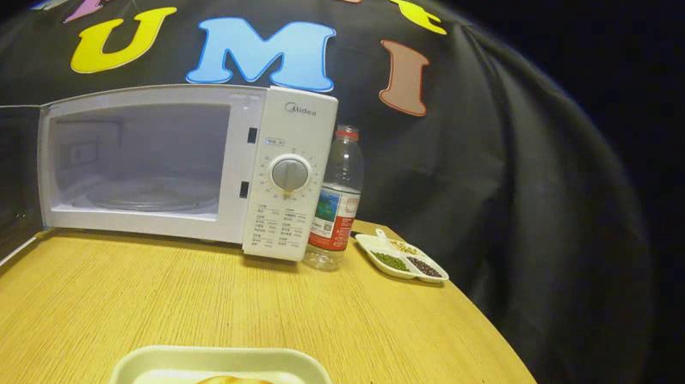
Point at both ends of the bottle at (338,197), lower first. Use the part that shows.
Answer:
(322,269) and (349,125)
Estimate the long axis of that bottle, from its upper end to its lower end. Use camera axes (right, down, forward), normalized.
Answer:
x=-0.19, y=0.98, z=0.01
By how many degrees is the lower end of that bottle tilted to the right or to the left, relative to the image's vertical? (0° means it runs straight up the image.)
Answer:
11° left
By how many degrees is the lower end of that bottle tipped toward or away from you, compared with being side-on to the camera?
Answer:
2° away
